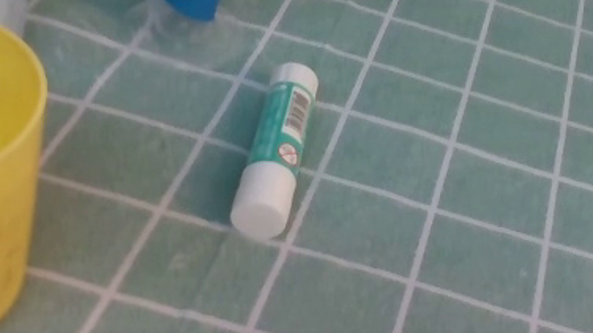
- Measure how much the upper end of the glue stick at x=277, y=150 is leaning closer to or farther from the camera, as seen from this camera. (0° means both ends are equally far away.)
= Farther by 46°
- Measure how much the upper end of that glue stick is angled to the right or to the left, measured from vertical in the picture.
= Right by 15°
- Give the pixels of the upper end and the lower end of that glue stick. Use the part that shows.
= x=300, y=64 and x=254, y=238
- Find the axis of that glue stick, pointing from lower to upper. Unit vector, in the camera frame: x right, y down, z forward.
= x=0.16, y=-0.69, z=0.70
